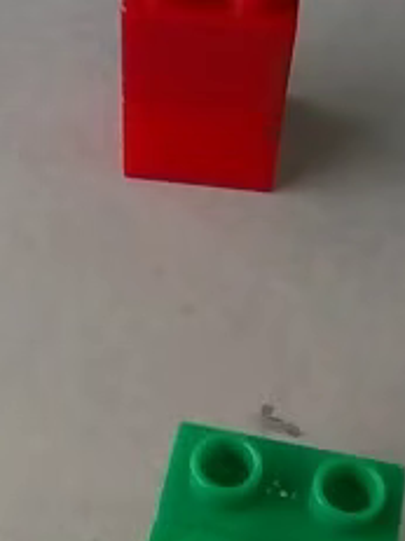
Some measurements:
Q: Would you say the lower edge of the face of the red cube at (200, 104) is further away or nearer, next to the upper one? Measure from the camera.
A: Further away
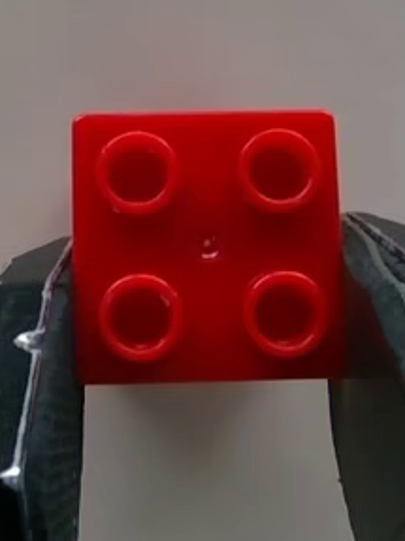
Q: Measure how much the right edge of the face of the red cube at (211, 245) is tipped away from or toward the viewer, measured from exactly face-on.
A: 5 deg away
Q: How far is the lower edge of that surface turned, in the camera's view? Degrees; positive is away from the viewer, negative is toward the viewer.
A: 0
